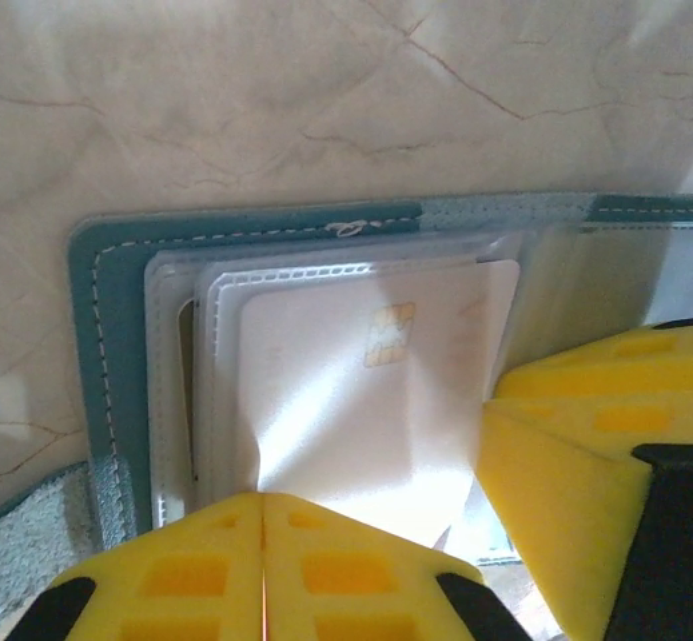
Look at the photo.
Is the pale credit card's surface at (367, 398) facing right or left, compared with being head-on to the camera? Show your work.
Normal (right, down, forward): (0.52, 0.38, -0.77)
Result: Right
